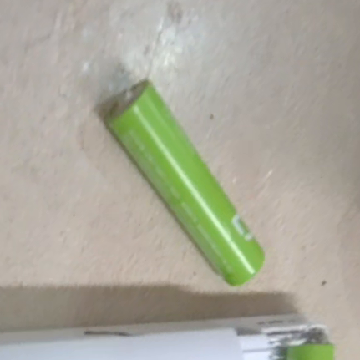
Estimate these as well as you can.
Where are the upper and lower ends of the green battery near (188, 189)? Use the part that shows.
(121, 96) and (251, 277)
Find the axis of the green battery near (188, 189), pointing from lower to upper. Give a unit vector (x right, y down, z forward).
x=-0.60, y=-0.73, z=-0.33
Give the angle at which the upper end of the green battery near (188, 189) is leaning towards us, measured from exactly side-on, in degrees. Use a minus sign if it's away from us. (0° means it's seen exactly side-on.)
21
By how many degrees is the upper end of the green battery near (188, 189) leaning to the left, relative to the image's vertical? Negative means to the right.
36
